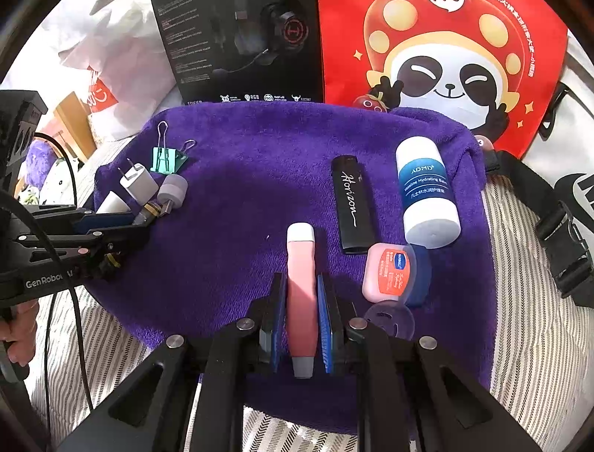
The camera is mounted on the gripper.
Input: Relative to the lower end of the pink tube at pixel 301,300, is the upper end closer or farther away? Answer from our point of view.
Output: farther away
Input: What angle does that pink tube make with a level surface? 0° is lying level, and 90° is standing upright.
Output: 2°
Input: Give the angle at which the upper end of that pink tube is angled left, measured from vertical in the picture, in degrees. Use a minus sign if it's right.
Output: 0
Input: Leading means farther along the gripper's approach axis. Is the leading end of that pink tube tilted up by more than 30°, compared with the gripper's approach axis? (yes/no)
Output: yes
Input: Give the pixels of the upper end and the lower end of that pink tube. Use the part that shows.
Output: 301,222 and 302,378
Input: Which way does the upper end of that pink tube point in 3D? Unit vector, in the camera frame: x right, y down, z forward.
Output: x=0.01, y=-0.86, z=0.50
